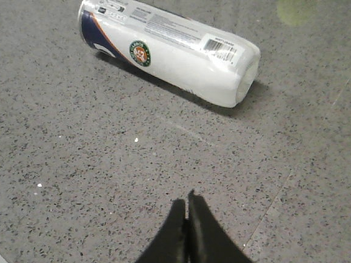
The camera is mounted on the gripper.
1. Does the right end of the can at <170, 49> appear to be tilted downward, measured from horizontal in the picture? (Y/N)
Y
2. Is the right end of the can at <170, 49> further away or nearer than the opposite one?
nearer
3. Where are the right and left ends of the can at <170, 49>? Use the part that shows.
<252, 82> and <78, 11>
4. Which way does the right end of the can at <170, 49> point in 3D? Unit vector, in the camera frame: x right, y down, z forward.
(0.84, 0.42, -0.34)
